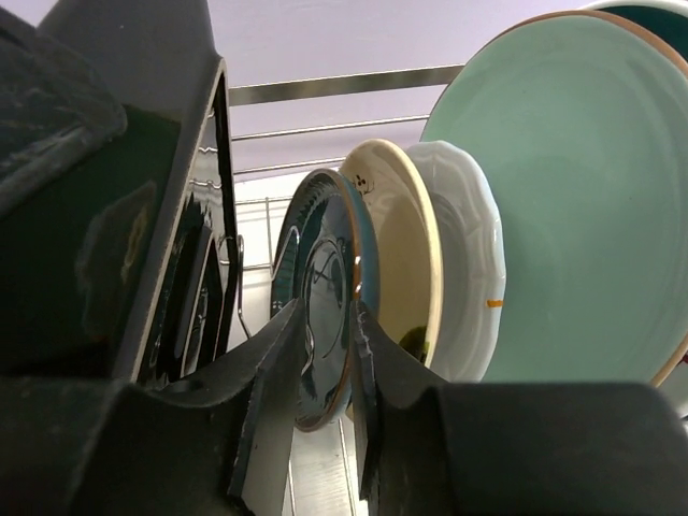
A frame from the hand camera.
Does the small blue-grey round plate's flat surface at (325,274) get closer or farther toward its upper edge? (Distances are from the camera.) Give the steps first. Normal (right, down, forward): x=-0.90, y=-0.11, z=-0.43
Result: farther
